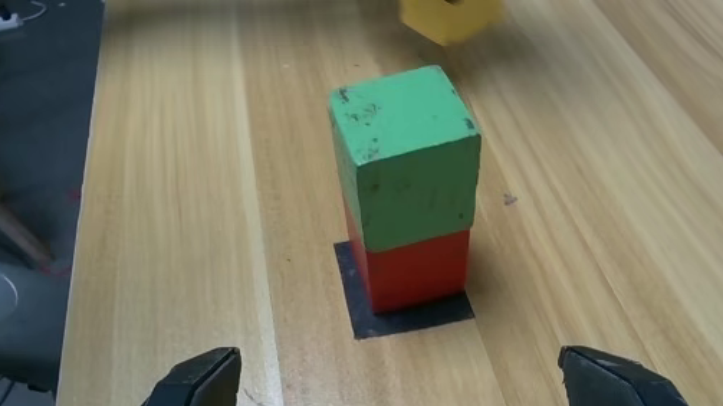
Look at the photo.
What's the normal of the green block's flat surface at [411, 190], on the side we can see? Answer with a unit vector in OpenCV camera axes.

x=0.23, y=0.63, z=-0.74

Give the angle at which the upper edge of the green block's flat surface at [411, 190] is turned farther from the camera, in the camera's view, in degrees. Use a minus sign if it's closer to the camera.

-40

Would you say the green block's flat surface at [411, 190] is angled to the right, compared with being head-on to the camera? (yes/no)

yes

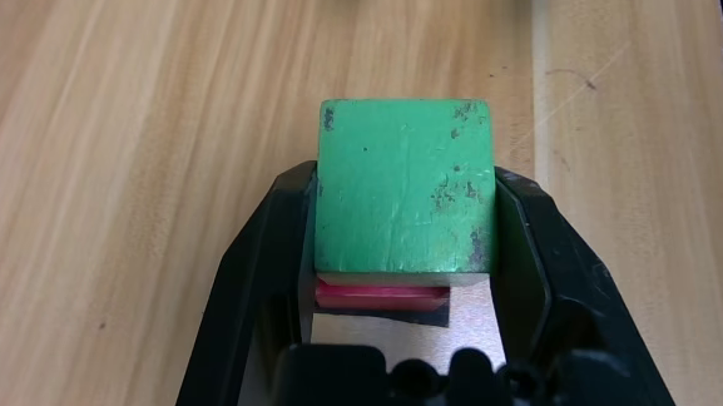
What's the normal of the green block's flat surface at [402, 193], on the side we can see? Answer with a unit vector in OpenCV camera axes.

x=-0.03, y=-0.21, z=-0.98

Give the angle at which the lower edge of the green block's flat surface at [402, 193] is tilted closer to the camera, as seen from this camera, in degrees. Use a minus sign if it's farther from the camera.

13

